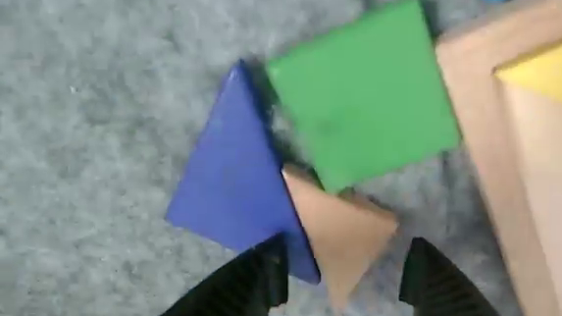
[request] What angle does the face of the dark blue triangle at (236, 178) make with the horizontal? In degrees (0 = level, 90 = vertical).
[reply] 2 degrees
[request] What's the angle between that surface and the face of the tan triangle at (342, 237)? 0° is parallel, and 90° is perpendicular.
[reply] 1 degree
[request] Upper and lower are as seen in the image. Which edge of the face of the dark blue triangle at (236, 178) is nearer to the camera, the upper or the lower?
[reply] Upper
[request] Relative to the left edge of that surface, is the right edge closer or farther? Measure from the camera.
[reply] Closer
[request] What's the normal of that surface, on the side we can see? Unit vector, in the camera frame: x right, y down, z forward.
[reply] x=-0.11, y=0.44, z=-0.89
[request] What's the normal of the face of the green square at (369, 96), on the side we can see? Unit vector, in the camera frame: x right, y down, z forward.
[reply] x=-0.09, y=0.43, z=-0.90
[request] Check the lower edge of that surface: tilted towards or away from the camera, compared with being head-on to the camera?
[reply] Away
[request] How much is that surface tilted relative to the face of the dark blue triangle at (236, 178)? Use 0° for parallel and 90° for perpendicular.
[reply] 2 degrees
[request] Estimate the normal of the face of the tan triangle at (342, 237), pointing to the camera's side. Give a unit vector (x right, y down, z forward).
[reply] x=-0.10, y=0.45, z=-0.89
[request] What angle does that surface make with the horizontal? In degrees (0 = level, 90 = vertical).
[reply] 2 degrees
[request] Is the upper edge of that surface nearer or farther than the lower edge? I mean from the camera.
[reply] Nearer
